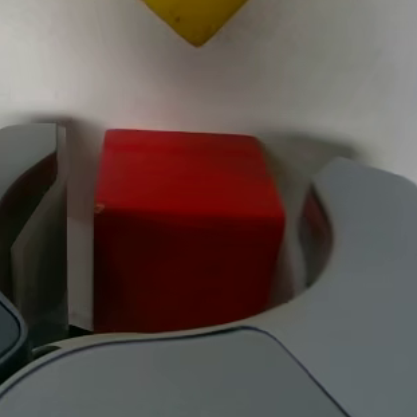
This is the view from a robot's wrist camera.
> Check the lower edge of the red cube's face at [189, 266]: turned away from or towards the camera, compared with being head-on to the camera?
away from the camera
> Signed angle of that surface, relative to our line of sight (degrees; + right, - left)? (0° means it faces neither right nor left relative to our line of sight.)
2
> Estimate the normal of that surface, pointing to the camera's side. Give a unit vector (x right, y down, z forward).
[0.07, 0.47, -0.88]
